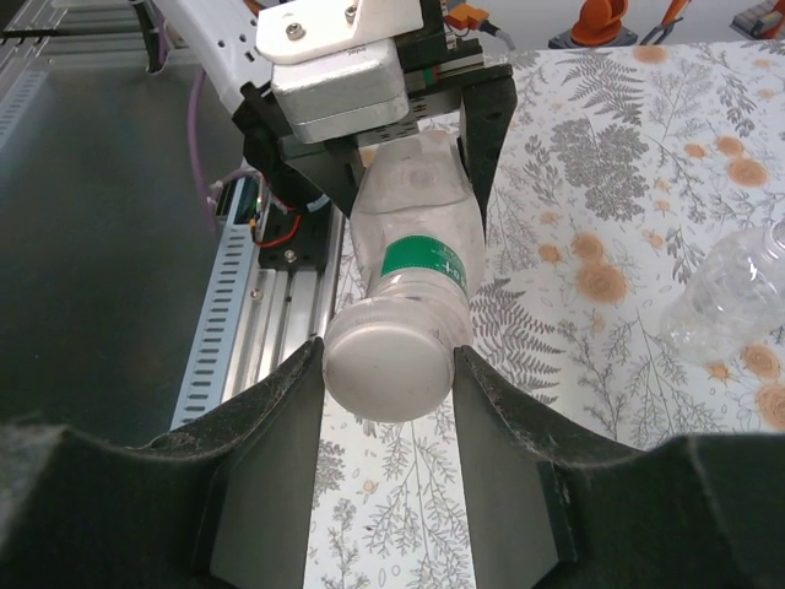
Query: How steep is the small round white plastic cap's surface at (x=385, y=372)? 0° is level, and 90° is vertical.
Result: 60 deg.
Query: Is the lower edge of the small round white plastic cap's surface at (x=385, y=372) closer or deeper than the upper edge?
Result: Deeper.
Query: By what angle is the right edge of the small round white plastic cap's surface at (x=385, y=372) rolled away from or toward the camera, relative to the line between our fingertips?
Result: 0 deg.
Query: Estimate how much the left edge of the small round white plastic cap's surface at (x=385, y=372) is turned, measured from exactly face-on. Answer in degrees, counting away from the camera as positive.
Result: 2
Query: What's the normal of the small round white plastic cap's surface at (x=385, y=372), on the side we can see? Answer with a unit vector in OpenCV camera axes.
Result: (-0.01, 0.50, -0.86)
